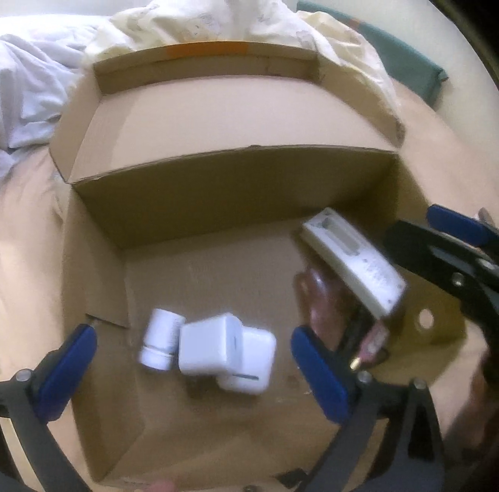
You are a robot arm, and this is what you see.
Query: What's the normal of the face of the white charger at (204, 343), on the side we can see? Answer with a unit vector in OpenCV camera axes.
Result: (-0.32, -0.49, -0.81)
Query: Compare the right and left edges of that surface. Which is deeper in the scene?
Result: Left.
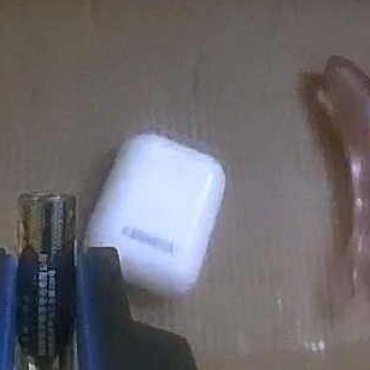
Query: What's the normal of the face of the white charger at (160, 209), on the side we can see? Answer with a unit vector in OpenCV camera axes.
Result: (0.25, -0.28, -0.93)
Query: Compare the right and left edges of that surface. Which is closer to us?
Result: Left.
